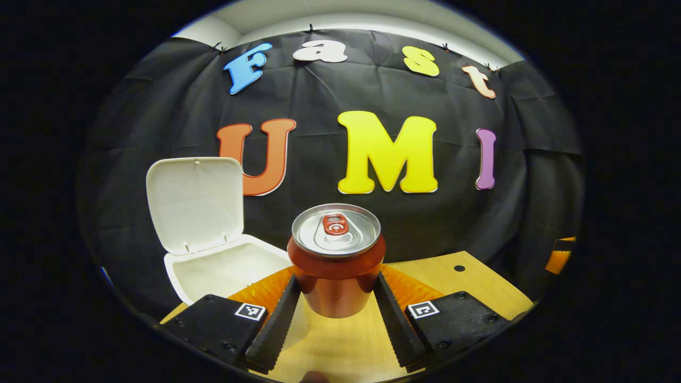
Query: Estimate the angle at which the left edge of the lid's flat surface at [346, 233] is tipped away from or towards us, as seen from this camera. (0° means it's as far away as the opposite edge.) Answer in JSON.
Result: {"direction": "towards", "degrees": 2}
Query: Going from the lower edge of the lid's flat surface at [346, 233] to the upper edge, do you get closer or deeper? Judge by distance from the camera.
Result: deeper
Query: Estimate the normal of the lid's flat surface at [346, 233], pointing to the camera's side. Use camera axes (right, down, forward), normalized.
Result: x=0.01, y=-0.87, z=-0.49
